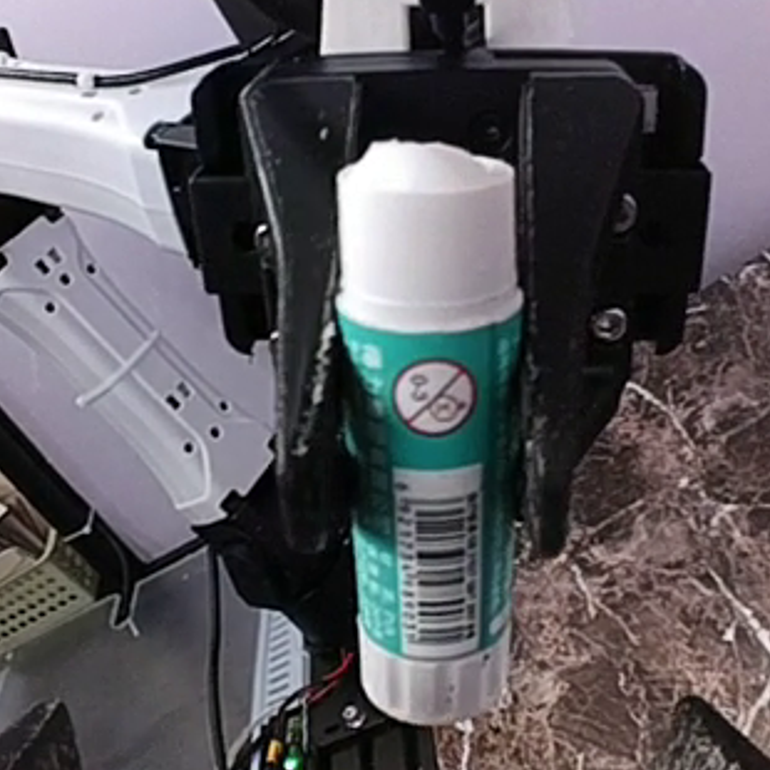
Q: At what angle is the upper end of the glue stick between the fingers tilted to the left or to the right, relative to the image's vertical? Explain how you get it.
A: Ends: upper <426, 140>; lower <435, 724>
Result: Left by 1 degree
